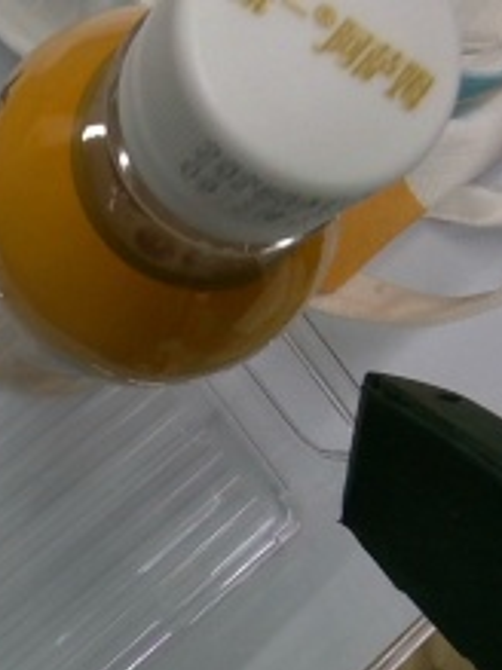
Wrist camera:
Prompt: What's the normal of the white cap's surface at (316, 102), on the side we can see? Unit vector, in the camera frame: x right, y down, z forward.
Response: [0.45, -0.07, -0.89]

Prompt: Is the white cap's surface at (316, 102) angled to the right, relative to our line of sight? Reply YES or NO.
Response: YES

